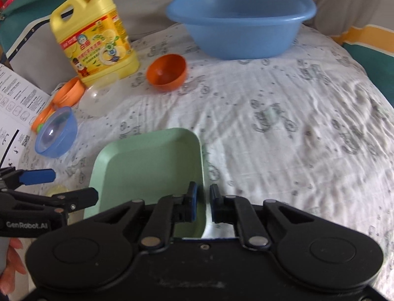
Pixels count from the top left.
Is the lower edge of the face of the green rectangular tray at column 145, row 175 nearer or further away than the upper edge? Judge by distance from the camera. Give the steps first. Normal (right, down, forward): [-0.24, -0.48, -0.84]
Result: nearer
